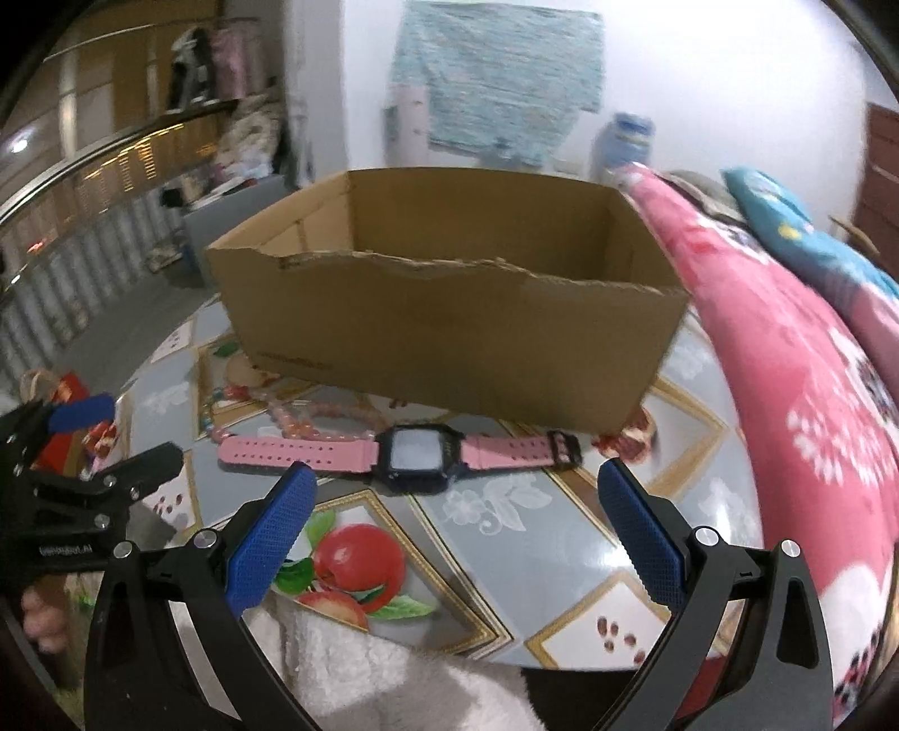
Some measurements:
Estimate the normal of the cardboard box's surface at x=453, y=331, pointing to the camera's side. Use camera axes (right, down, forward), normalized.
(-0.24, 0.69, -0.68)
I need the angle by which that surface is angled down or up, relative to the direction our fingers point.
31 deg down
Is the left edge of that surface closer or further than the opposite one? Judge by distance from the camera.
Further
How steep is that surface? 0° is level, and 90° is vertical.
89 deg
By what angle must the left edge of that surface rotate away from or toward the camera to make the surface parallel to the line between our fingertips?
Turn it 13 deg toward the camera
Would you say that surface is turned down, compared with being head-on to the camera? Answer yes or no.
Yes
